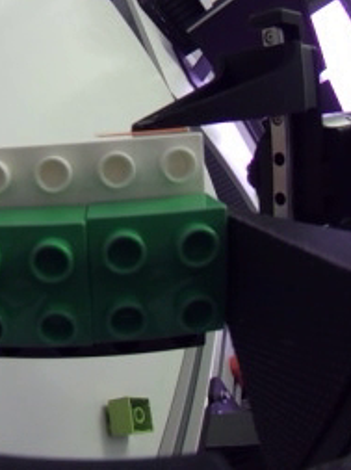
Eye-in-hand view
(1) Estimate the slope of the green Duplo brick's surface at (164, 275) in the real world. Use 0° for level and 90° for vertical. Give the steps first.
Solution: Normal (right, down, forward): [0.21, 0.21, -0.96]
Up: [0.86, -0.40, -0.32]
Result: 66 degrees
